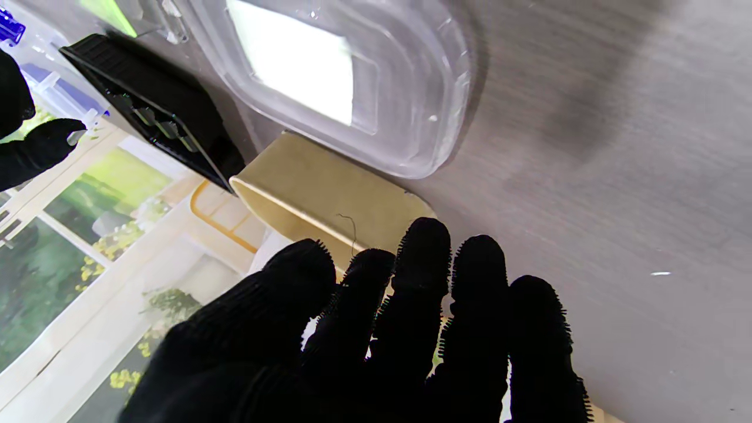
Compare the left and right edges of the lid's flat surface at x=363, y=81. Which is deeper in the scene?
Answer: left
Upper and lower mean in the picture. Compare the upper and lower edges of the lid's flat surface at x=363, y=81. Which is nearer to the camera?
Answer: upper
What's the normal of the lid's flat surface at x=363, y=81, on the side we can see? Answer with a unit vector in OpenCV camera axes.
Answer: [-0.49, 0.79, -0.37]
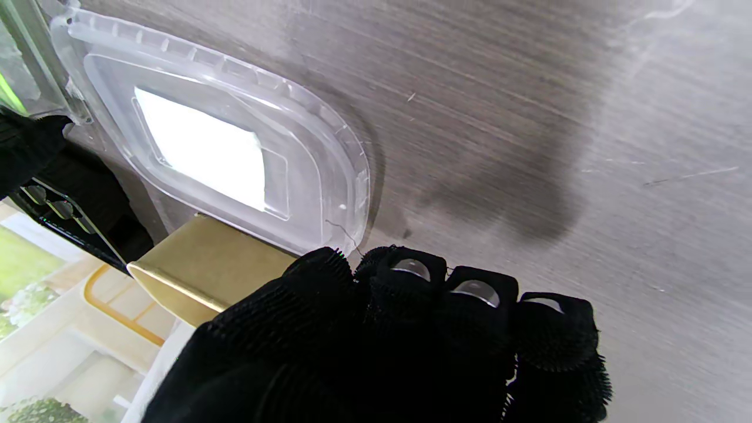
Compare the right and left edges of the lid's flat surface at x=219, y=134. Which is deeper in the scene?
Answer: left
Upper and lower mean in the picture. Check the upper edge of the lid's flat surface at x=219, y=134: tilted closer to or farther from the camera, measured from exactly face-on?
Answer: closer
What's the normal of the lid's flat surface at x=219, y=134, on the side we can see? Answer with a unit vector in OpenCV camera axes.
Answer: [-0.38, 0.70, -0.60]
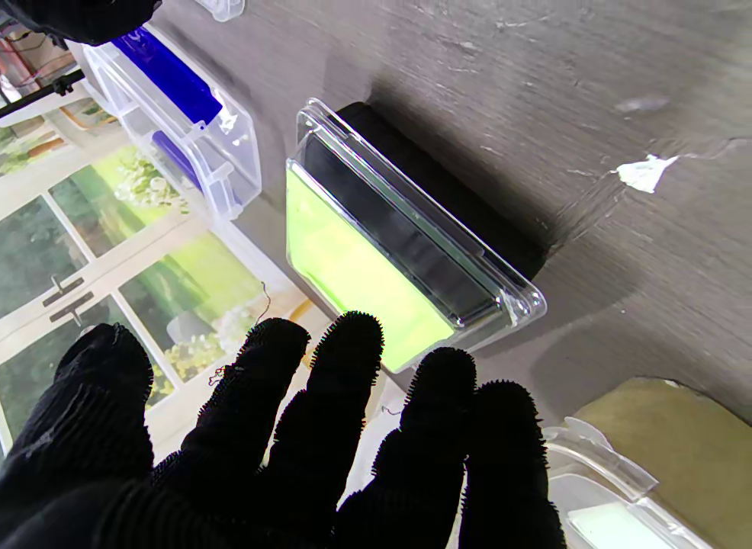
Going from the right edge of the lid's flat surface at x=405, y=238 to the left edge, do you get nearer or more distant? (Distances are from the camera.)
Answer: more distant
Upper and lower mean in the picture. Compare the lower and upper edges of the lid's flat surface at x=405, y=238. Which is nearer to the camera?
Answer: upper
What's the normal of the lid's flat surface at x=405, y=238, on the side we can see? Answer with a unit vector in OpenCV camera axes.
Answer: [-0.40, 0.21, -0.89]
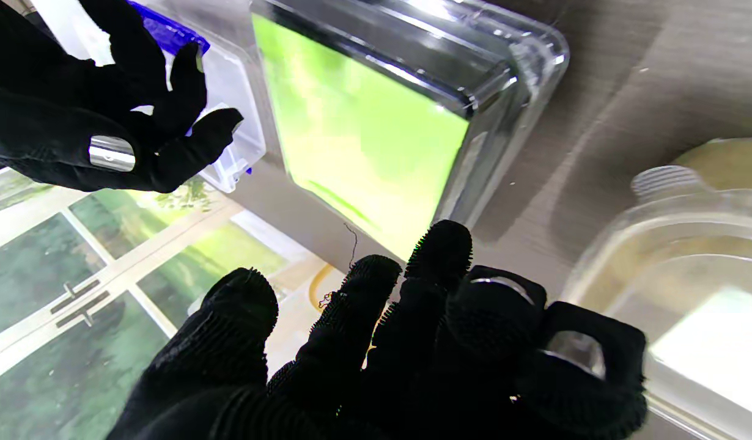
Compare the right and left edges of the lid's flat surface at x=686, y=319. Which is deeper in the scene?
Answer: left
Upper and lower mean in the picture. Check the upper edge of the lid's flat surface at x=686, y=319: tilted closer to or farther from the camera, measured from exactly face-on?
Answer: closer
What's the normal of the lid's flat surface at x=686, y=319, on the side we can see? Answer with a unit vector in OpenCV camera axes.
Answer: [-0.63, 0.56, -0.54]
